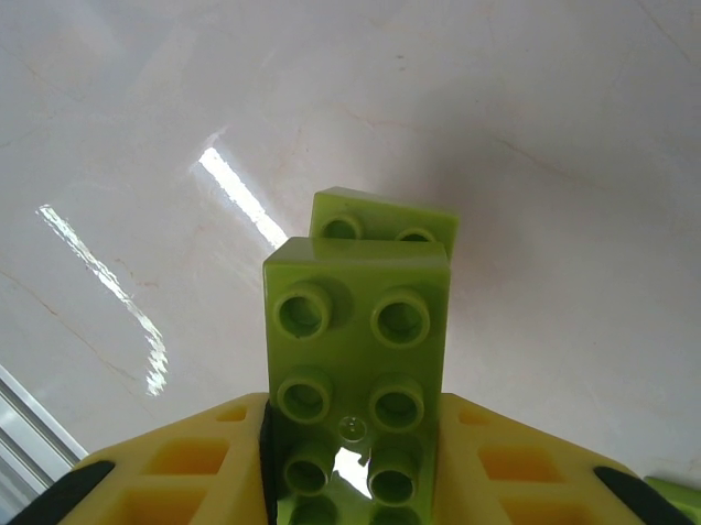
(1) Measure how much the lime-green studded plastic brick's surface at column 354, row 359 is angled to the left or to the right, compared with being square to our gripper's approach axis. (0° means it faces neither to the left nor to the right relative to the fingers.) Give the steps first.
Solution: Normal (right, down, forward): (-0.07, 0.23, -0.97)
Fingers: (0.00, -0.45, 0.89)
Result: 4 degrees to the left
